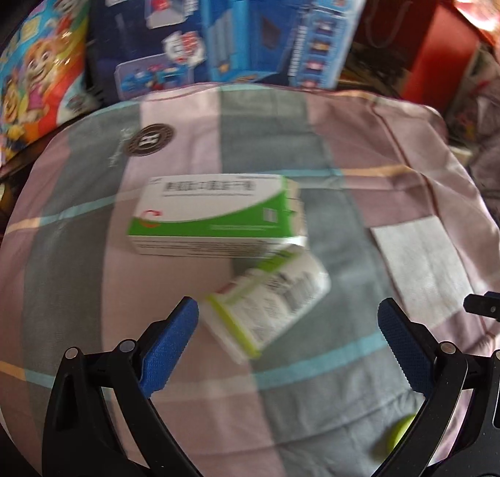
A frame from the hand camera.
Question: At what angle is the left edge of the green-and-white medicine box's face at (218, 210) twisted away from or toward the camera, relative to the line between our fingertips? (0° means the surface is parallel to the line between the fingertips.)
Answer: 9° toward

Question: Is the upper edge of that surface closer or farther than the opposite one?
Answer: farther

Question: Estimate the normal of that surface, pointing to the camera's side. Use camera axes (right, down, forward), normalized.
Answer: (0.03, -0.48, -0.88)

